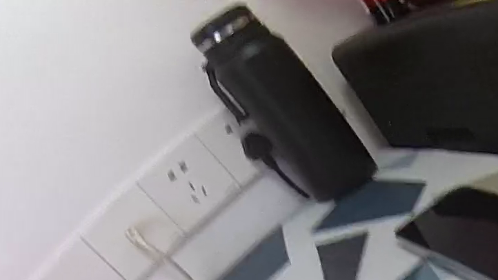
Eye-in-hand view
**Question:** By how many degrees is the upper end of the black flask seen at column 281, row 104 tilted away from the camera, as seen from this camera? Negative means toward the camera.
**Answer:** -6

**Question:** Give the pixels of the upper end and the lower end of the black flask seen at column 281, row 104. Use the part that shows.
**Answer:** column 203, row 24 and column 355, row 189

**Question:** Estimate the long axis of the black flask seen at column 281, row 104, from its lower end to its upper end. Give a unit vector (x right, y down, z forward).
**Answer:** (-0.66, -0.75, -0.11)

